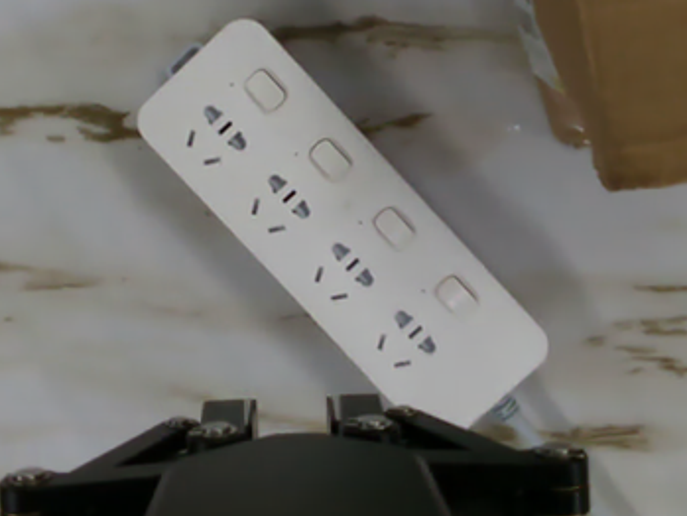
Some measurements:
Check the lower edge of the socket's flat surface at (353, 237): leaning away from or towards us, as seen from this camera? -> Away
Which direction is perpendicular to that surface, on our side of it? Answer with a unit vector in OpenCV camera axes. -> [0.02, 0.19, -0.98]
